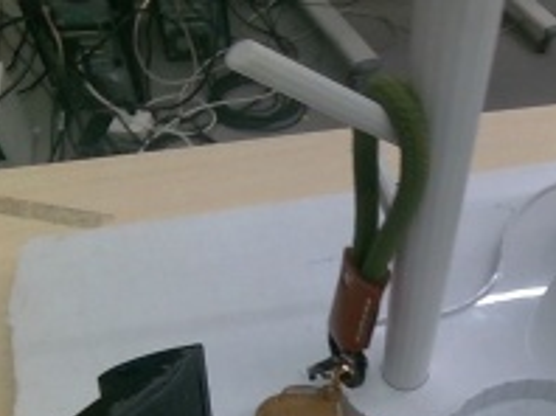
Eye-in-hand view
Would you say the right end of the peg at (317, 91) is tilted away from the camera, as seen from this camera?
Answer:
Yes.
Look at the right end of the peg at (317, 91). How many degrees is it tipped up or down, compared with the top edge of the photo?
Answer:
Down by 26°.
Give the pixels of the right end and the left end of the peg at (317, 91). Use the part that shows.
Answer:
(398, 132) and (229, 47)
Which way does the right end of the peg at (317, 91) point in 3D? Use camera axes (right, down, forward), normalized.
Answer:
[0.81, 0.23, 0.54]
